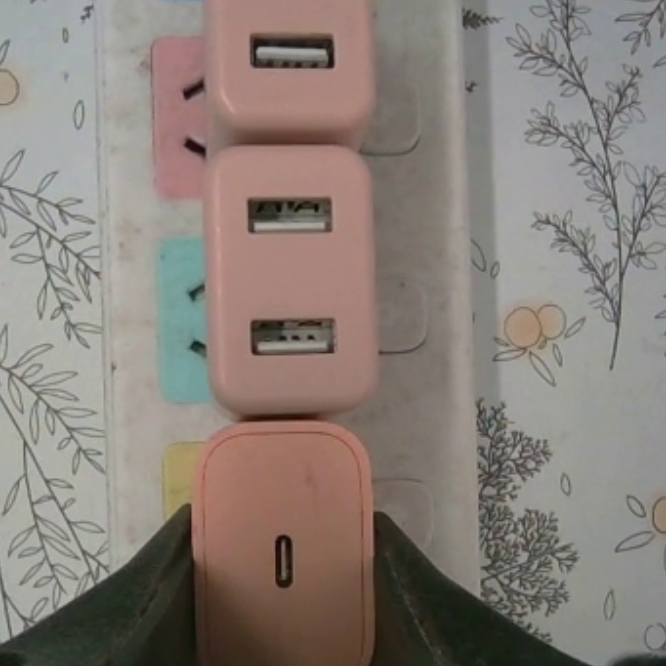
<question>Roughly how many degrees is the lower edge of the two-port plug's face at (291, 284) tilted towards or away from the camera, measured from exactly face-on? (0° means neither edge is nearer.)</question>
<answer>towards the camera by 11°</answer>
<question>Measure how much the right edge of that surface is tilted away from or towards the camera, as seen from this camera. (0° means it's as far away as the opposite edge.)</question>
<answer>away from the camera by 4°</answer>
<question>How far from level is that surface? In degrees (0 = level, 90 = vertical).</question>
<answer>1°</answer>
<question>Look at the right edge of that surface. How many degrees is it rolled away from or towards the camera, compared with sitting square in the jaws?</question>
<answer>away from the camera by 4°</answer>
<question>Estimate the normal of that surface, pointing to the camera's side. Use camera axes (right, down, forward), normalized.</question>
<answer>(0.11, -0.12, -0.99)</answer>
